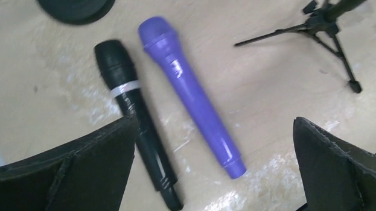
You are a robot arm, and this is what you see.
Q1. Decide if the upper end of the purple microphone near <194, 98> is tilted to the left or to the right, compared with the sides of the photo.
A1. to the left

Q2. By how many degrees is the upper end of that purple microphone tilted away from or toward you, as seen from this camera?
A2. toward me by 2 deg

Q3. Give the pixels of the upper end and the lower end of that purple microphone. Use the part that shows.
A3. <147, 19> and <240, 176>

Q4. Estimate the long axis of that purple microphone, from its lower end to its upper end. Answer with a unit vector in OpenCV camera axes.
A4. (-0.51, -0.86, -0.04)

